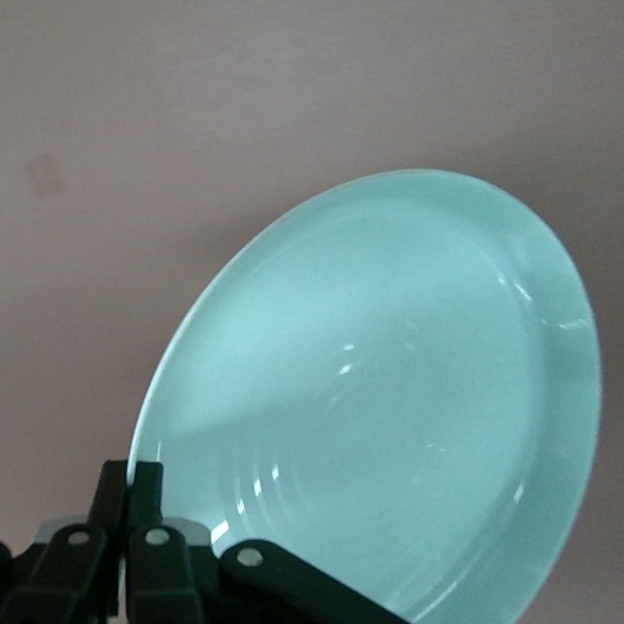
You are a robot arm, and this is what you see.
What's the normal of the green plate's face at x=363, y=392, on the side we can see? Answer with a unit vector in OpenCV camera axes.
(0.52, 0.26, -0.81)
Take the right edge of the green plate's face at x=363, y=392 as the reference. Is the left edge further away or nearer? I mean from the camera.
nearer
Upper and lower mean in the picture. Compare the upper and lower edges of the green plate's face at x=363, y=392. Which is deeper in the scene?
the lower edge
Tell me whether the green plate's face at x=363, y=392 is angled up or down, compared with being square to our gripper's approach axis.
down
